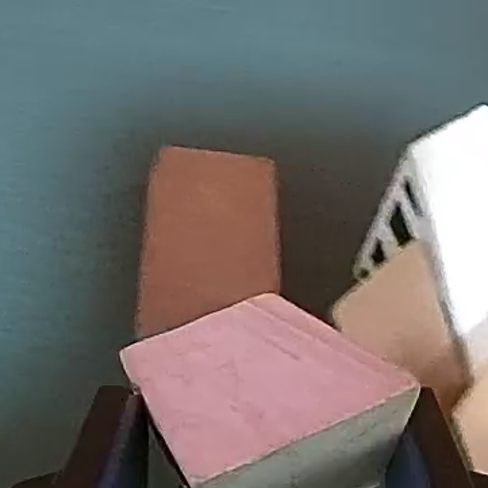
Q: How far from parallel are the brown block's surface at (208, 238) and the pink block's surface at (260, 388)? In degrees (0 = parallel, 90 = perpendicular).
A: 23°
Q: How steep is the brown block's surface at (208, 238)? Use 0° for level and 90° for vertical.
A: 4°
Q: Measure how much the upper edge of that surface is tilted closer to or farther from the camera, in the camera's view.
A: Farther by 40°
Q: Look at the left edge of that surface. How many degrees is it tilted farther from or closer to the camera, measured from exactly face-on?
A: Closer by 7°
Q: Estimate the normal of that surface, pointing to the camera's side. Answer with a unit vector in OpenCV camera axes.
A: x=0.13, y=-0.64, z=-0.76
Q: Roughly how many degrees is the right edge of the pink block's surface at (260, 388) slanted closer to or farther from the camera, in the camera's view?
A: Closer by 12°
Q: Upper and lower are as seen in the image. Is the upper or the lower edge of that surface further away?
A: Upper
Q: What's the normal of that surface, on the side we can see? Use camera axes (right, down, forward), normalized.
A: x=-0.15, y=-0.82, z=-0.54
